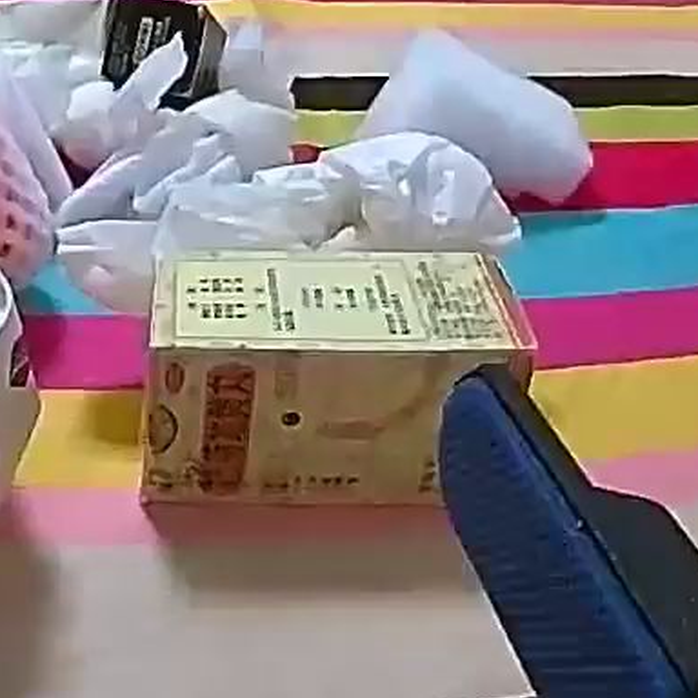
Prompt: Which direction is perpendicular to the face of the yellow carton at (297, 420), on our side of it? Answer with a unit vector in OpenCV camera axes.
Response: x=0.13, y=0.54, z=-0.83

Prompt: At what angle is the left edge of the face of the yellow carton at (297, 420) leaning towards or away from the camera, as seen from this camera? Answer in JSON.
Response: {"direction": "towards", "degrees": 6}

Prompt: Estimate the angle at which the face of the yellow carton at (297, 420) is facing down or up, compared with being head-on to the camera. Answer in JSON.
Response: {"direction": "down", "degrees": 37}

